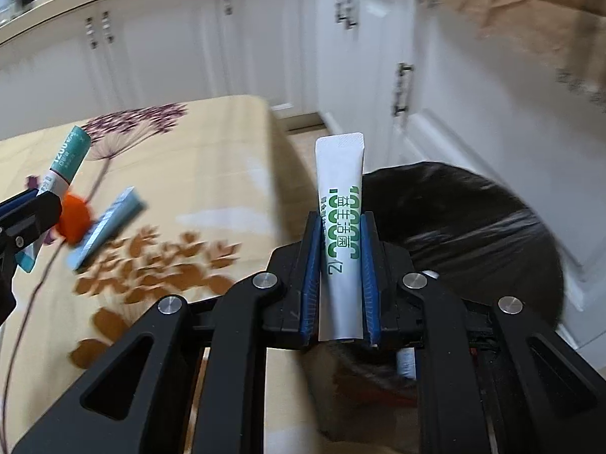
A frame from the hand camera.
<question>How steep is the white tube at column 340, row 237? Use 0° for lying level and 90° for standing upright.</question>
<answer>10 deg</answer>
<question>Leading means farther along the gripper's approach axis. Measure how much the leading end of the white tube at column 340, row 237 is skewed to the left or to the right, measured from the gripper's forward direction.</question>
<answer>left by 2 deg</answer>
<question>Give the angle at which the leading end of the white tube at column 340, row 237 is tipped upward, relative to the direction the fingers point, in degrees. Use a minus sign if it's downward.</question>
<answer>33</answer>
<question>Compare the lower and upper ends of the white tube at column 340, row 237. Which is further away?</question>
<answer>upper</answer>
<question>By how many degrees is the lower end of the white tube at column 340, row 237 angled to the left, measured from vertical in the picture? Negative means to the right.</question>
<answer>-2</answer>
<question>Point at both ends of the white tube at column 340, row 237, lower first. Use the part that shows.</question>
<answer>column 343, row 340 and column 337, row 133</answer>
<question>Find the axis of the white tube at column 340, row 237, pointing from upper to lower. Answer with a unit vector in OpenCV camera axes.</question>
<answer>x=-0.04, y=0.89, z=-0.45</answer>
